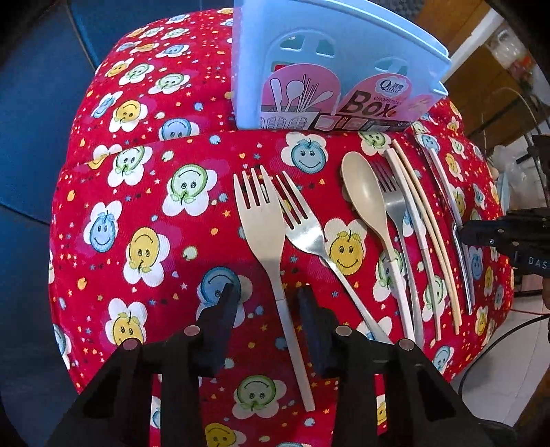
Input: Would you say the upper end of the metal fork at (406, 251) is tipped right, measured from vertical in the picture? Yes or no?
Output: No
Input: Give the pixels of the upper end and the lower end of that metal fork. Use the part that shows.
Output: (378, 159) and (417, 347)
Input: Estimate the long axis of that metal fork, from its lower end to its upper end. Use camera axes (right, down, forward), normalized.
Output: (-0.23, -0.96, 0.17)
